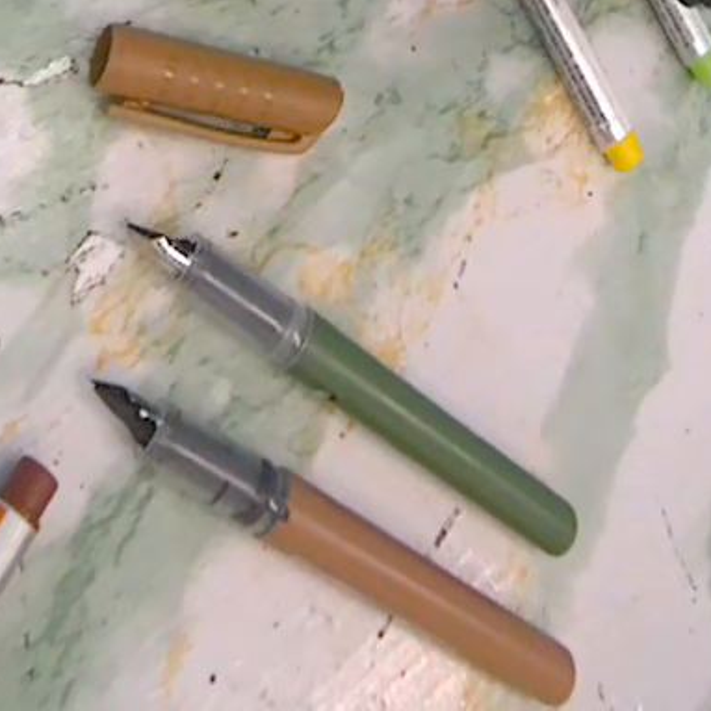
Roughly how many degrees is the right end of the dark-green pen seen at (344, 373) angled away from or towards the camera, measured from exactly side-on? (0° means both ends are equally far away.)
26° away.

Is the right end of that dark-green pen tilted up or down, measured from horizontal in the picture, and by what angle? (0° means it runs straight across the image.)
36° down.

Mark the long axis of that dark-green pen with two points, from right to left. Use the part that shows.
(574, 541) and (135, 219)

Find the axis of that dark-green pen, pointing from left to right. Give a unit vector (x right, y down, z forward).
x=0.77, y=0.46, z=0.43

